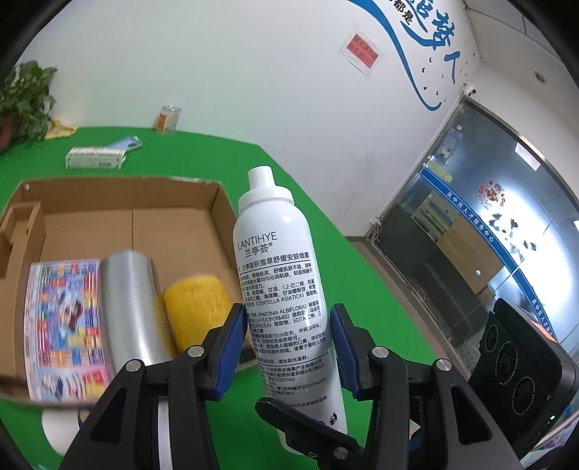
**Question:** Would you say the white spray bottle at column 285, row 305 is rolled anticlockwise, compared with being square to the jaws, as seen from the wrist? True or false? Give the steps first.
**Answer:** Ends: upper column 256, row 166; lower column 319, row 441
Axis, lower to upper (right, down, forward): x=-0.22, y=-0.96, z=0.17
Fingers: x=-0.01, y=-0.20, z=0.98
Result: True.

